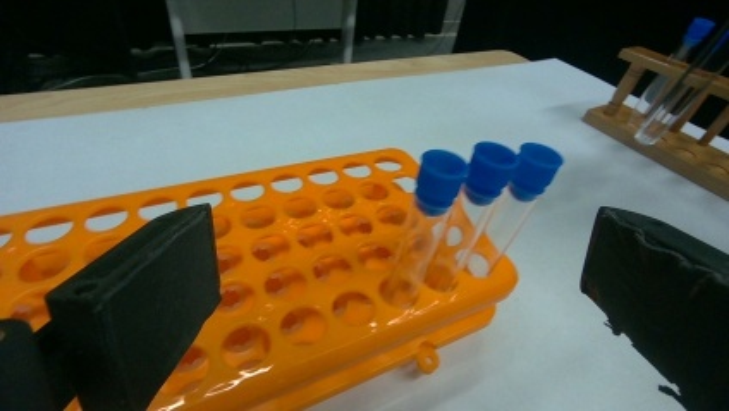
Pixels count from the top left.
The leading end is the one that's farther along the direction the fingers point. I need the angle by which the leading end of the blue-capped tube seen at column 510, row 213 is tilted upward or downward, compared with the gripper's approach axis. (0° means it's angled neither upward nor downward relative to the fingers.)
63° down
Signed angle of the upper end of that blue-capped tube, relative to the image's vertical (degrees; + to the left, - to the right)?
-30
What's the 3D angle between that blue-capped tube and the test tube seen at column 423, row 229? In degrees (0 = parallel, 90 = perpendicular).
2°
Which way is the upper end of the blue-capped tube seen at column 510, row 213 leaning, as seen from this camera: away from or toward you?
Toward
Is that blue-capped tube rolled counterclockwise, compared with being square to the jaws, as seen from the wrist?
No
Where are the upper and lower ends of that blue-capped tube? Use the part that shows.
column 548, row 147 and column 473, row 275
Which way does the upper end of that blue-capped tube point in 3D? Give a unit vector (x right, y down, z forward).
(0.13, -0.70, -0.70)
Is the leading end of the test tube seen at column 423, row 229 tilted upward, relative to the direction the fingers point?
No
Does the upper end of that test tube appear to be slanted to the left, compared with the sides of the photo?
No
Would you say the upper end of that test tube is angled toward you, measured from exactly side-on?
Yes
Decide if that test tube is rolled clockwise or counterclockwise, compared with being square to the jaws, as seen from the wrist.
CW
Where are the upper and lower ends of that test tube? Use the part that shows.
column 449, row 152 and column 397, row 306
